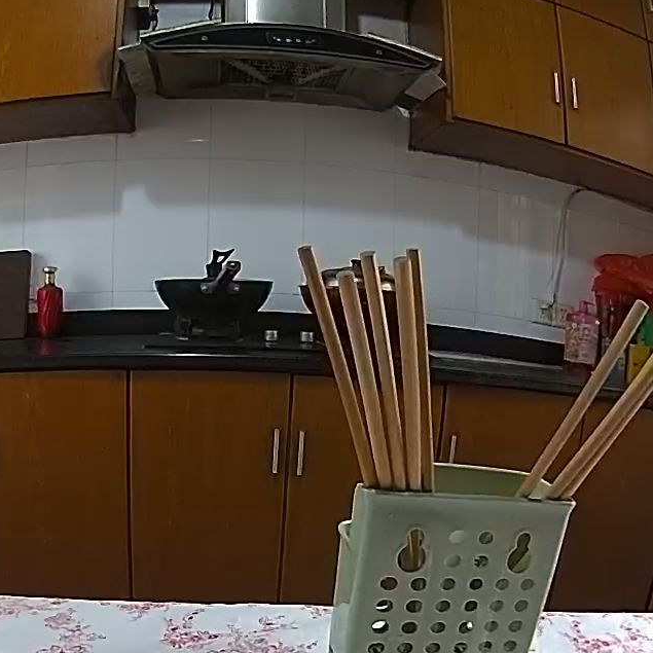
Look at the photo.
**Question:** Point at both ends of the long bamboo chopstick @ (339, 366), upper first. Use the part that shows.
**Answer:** (302, 246) and (373, 488)

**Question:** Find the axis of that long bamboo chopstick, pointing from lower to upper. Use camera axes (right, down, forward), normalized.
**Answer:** [-0.27, -0.93, -0.25]

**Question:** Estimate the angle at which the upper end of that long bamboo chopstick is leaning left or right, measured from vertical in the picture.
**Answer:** 16 degrees left

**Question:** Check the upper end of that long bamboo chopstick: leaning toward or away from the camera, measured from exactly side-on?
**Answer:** Toward

